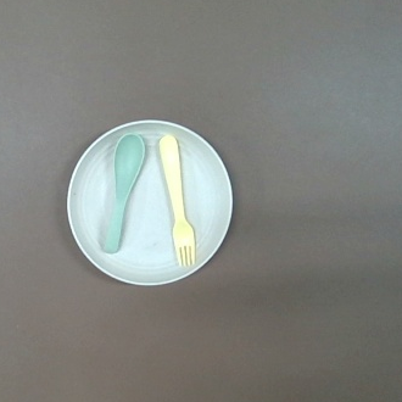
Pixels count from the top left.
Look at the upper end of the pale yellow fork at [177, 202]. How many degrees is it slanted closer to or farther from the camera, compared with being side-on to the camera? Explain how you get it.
Ends: upper [165, 135]; lower [188, 266]
Axis, lower to upper (right, down, forward): [-0.17, -0.98, -0.10]
Result: 5 degrees closer to the camera.
